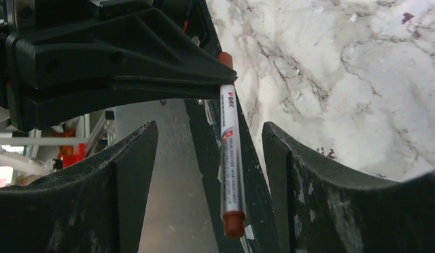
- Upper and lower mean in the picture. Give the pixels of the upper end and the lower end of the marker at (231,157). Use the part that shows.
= (227,84) and (235,239)
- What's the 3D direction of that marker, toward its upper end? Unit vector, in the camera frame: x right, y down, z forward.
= (0.00, -0.72, 0.69)
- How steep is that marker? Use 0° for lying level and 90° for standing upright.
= 24 degrees
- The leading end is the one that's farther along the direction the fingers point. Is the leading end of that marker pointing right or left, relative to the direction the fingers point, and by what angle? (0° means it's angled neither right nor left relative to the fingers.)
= 0 degrees
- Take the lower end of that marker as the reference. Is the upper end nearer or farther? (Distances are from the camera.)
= farther
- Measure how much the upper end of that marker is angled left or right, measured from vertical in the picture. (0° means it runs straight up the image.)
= left by 3 degrees
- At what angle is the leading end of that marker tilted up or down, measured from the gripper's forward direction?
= down by 11 degrees
